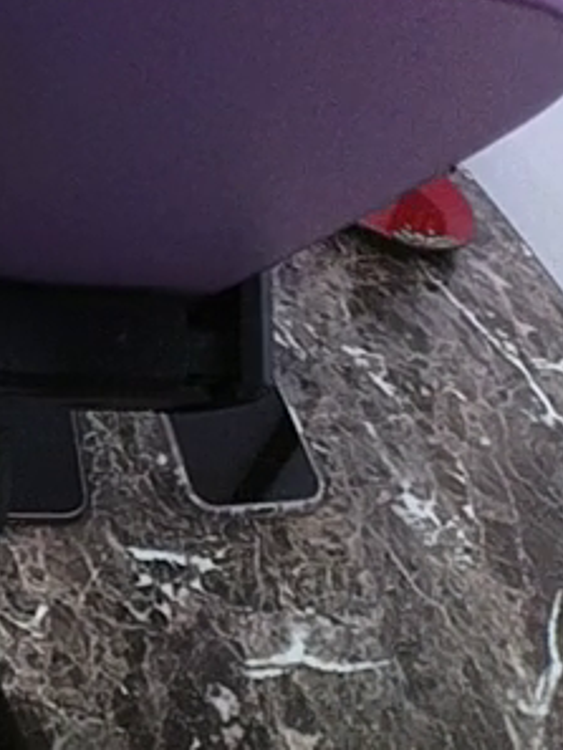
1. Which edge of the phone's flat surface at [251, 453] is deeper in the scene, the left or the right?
The right edge
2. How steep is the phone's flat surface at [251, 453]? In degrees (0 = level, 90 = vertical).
4 deg
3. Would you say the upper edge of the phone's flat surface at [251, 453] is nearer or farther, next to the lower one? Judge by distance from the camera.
Farther
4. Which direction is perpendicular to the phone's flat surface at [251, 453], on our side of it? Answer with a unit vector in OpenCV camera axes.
(0.32, -0.69, -0.65)
